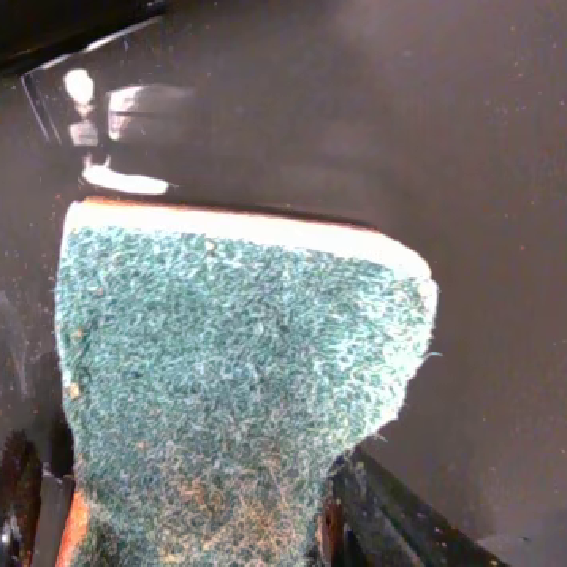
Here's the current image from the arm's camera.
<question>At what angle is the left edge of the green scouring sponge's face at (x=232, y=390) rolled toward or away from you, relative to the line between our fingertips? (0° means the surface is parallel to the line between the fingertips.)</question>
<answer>away by 2°</answer>
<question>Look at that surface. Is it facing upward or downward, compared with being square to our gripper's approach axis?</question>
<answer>up</answer>
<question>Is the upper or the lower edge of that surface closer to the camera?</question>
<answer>upper</answer>
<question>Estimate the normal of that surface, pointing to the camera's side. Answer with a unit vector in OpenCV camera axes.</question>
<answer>[0.15, 0.22, -0.96]</answer>
